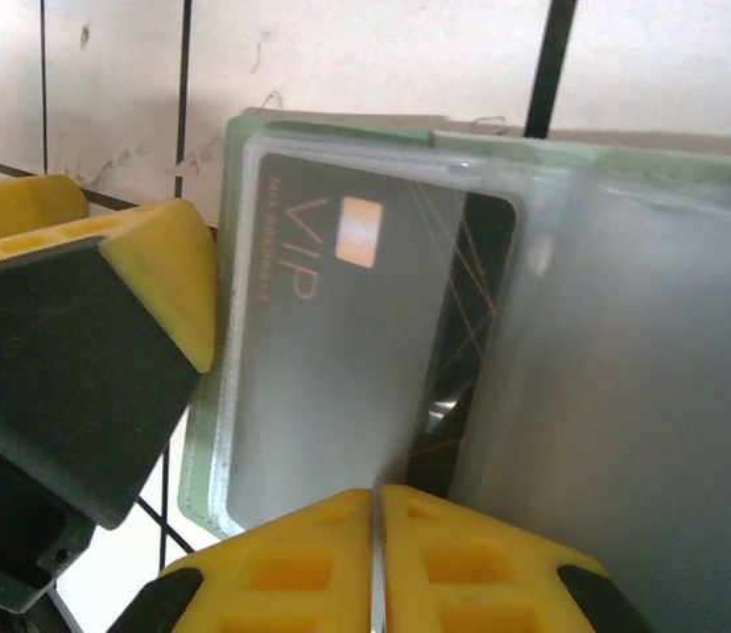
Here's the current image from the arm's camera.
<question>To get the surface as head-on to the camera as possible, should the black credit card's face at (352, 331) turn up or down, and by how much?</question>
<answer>Turn it 9 degrees up</answer>
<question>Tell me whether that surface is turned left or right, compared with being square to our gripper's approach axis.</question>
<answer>Left</answer>
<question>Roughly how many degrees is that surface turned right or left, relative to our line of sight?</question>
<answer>40 degrees left</answer>
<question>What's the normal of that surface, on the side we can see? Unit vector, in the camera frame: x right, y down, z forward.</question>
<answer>(-0.62, 0.10, -0.78)</answer>
